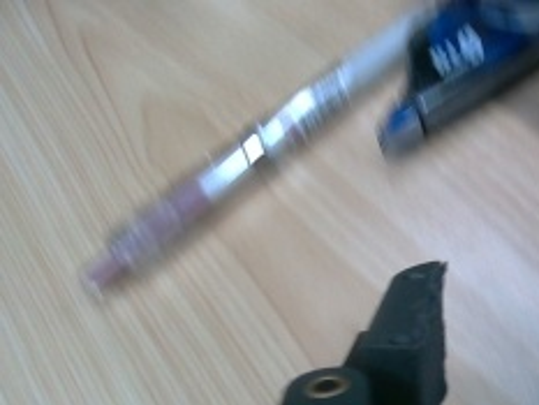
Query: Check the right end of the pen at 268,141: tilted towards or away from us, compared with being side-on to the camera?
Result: away from us
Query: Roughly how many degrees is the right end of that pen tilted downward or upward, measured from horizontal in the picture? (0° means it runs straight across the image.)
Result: upward by 38°
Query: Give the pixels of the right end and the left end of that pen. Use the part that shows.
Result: 432,14 and 83,285
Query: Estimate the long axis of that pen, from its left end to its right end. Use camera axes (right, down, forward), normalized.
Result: (0.73, -0.66, 0.17)
